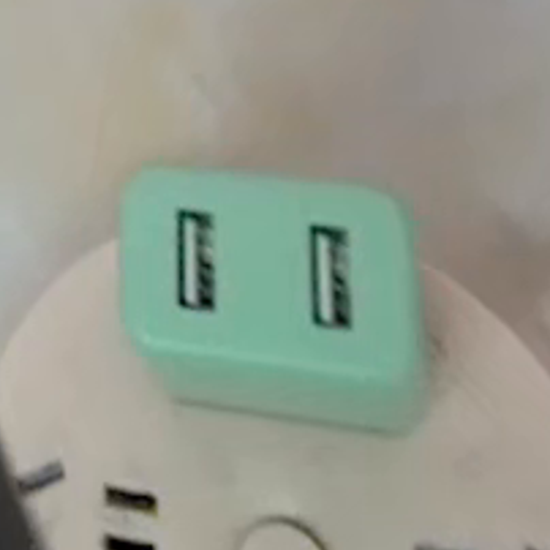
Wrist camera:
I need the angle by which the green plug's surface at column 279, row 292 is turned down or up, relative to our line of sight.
10 degrees up
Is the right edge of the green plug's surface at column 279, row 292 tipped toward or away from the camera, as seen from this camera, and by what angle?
3 degrees toward
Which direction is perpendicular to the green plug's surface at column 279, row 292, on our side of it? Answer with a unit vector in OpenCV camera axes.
x=-0.05, y=-0.18, z=-0.98
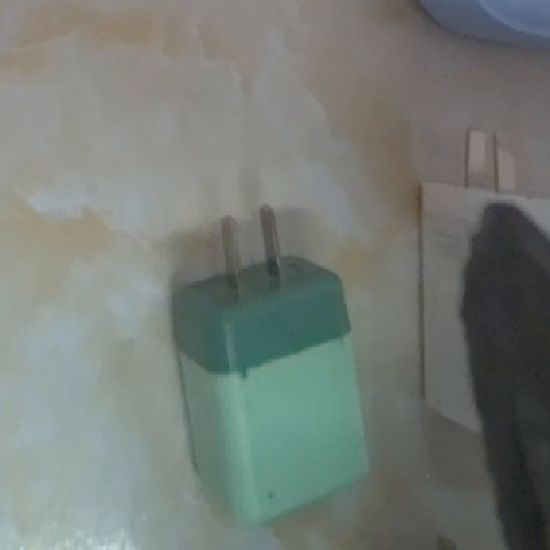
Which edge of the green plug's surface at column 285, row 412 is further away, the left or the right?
right
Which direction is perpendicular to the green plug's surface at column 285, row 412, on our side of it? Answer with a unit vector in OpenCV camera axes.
x=0.51, y=0.20, z=-0.83
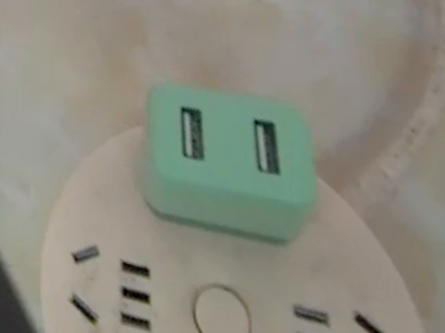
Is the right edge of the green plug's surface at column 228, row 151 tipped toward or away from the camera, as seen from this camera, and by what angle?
7 degrees away
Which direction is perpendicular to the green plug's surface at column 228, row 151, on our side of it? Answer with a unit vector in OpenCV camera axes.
x=0.11, y=-0.27, z=-0.96
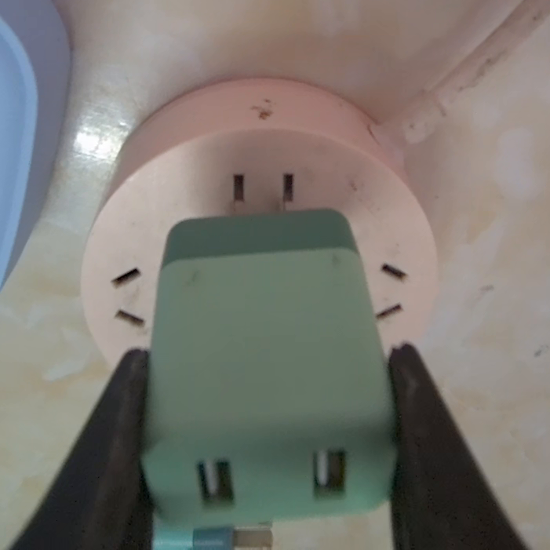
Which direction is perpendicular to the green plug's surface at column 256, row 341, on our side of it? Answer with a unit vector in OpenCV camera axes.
x=-0.01, y=-0.66, z=-0.75
